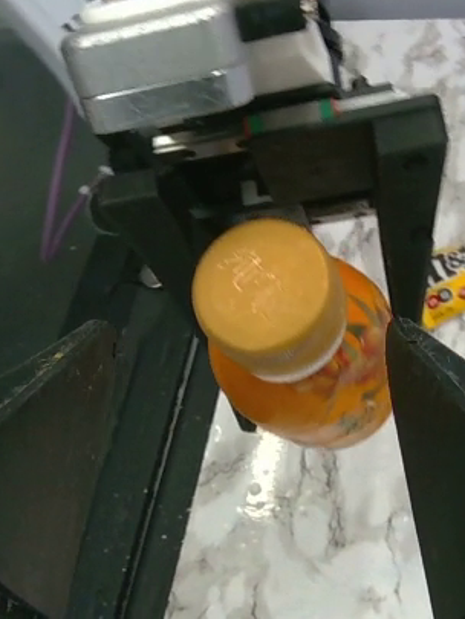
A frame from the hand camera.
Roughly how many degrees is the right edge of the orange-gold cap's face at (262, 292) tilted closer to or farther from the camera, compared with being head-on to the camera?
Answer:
Closer by 17°
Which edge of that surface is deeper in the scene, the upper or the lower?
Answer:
Upper
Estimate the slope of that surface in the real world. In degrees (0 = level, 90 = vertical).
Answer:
3°
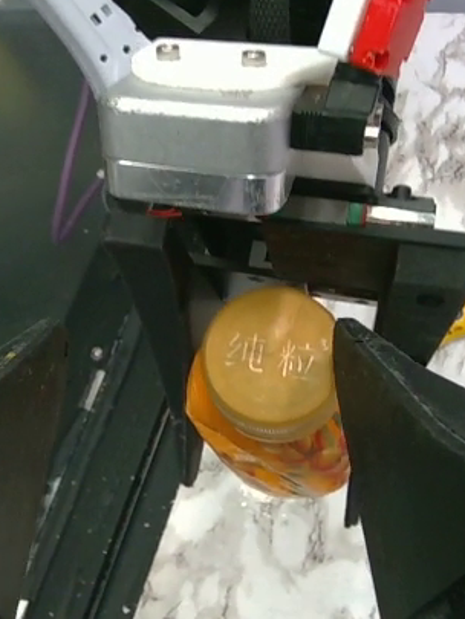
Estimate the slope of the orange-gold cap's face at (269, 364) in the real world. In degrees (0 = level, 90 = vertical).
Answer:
9°
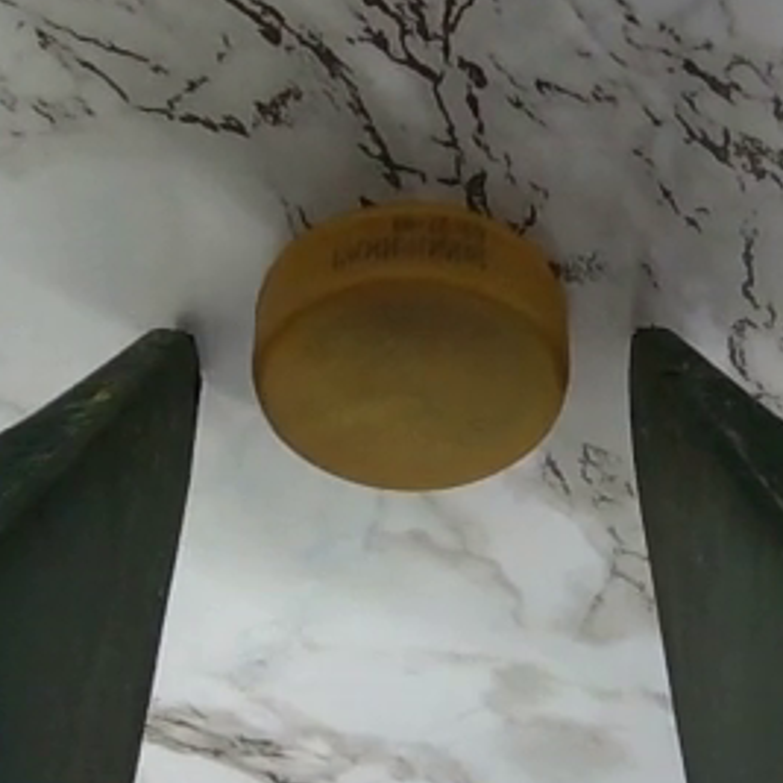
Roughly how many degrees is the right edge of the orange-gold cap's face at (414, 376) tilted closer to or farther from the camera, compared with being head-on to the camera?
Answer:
Closer by 1°
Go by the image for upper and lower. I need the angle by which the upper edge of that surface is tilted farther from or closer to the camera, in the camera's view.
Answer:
Closer by 42°
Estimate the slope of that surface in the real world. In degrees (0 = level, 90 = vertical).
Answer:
3°
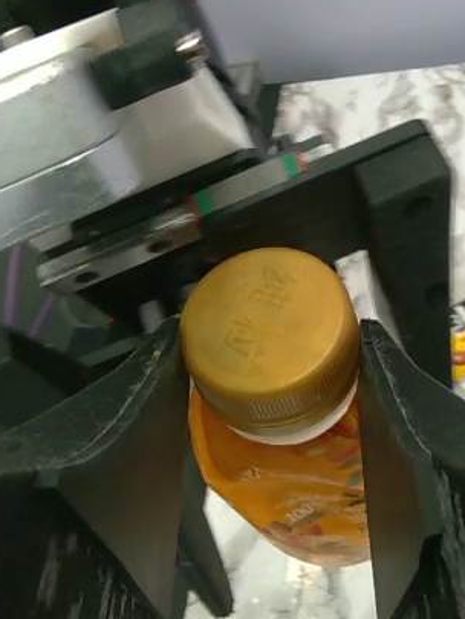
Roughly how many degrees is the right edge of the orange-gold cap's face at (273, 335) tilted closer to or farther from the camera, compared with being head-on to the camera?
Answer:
Closer by 11°
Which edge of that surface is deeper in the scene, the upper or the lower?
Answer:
Upper
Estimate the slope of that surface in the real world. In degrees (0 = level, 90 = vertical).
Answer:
7°
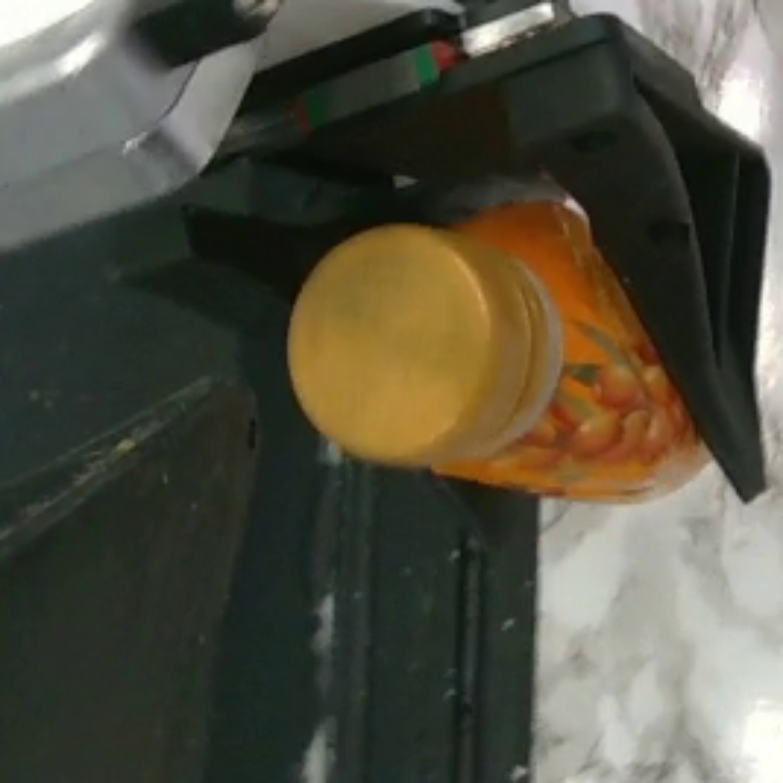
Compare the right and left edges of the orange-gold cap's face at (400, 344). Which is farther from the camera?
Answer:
Left
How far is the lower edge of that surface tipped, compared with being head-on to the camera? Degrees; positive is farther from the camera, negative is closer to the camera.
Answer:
-5
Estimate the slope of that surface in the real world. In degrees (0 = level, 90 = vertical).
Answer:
4°
